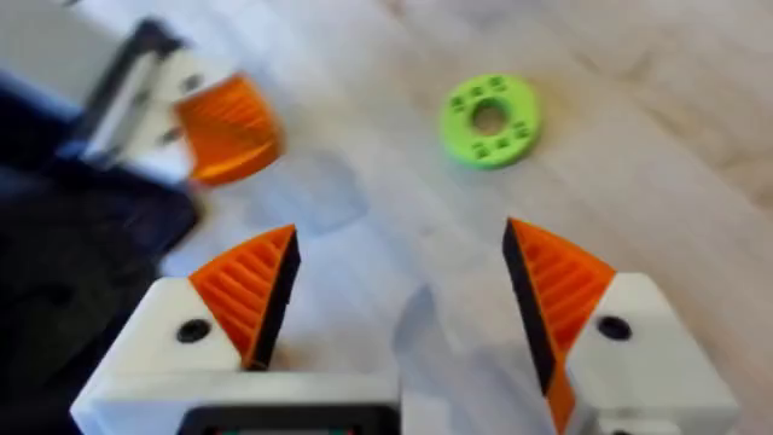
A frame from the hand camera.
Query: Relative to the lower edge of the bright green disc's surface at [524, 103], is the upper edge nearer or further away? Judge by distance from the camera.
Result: further away
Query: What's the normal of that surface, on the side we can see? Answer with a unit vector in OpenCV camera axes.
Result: (-0.28, -0.19, -0.94)
